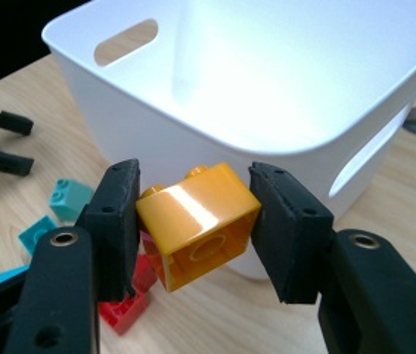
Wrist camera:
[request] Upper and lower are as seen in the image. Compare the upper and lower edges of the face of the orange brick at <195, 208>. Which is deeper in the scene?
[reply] upper
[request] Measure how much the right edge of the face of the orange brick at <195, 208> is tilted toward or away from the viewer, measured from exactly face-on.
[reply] 3 degrees away
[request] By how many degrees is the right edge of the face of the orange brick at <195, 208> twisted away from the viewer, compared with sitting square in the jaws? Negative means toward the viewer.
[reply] -2
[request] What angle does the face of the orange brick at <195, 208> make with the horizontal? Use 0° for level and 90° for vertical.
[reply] 9 degrees
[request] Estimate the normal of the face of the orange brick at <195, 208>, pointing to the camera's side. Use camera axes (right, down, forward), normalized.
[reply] (0.07, -0.61, -0.79)
